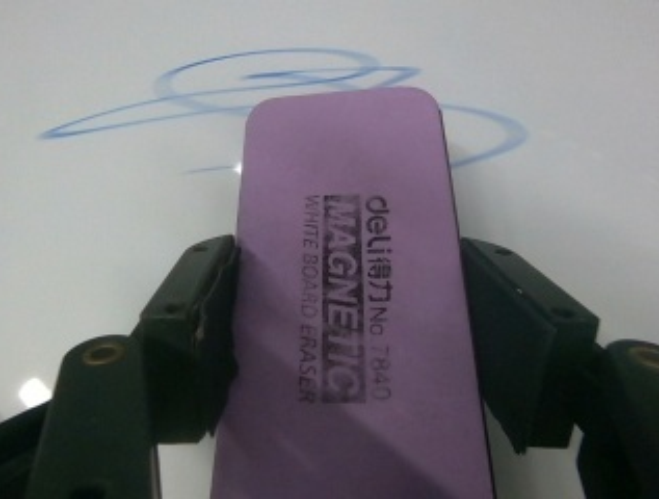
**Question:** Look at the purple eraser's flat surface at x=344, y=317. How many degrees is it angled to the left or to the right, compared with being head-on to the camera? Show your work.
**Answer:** Normal (right, down, forward): (-0.06, -0.35, -0.94)
Result: 1° left

